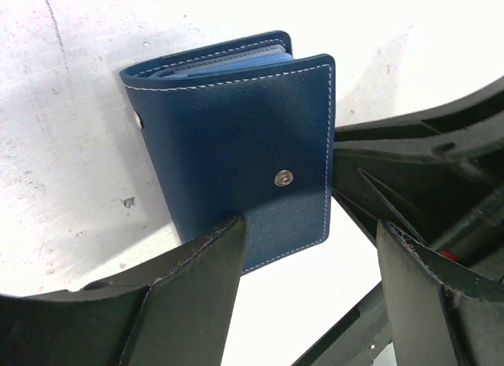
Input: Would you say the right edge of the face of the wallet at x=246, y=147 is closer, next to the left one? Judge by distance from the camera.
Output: no
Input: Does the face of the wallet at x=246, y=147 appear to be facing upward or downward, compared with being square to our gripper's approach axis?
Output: upward
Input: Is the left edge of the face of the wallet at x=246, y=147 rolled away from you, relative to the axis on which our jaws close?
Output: no
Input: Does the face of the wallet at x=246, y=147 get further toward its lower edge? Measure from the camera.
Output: yes
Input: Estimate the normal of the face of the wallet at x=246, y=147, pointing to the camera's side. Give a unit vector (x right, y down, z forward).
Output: [0.28, 0.51, -0.82]
